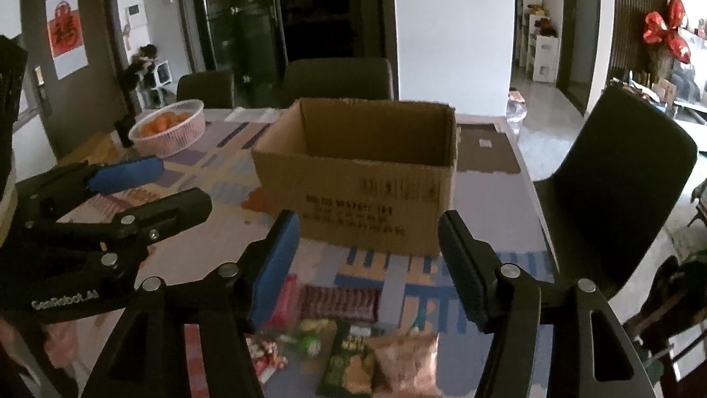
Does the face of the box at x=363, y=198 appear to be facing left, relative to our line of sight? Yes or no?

yes

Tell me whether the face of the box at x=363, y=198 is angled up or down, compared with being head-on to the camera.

down

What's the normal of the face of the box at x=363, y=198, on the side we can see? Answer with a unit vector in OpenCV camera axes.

(-0.29, 0.69, -0.66)

